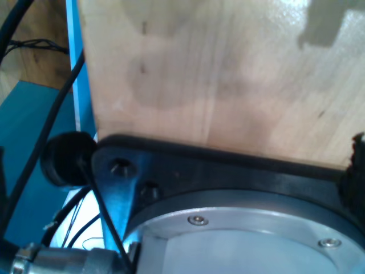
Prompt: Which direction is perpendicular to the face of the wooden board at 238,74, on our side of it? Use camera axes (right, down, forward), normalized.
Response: [-0.14, 0.70, -0.70]

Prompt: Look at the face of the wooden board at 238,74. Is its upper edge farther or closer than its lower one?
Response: Closer.

